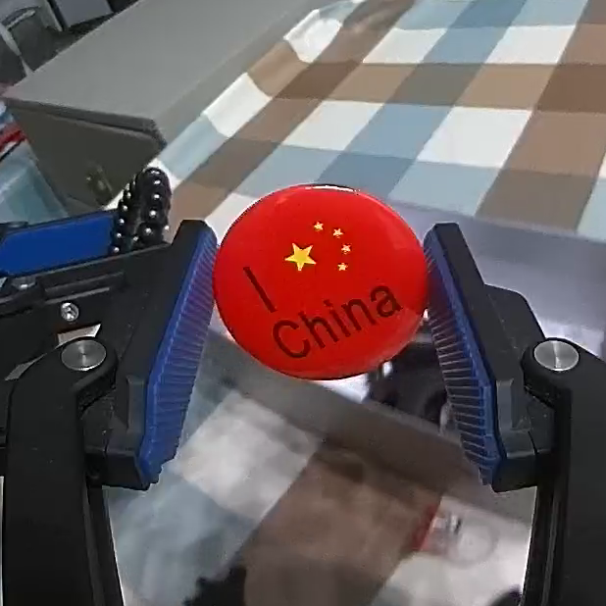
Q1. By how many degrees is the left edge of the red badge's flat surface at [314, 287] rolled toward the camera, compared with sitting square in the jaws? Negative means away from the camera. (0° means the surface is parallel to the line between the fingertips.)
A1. -2

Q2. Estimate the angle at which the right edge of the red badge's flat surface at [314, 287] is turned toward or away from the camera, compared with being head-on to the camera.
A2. 3° toward

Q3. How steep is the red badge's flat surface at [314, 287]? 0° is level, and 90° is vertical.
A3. 62°

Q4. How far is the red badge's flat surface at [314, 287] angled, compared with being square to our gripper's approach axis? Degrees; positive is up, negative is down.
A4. 17

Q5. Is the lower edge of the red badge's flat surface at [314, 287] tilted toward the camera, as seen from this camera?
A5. No

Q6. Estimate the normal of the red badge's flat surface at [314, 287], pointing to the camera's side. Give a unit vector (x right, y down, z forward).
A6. (-0.07, 0.33, -0.94)

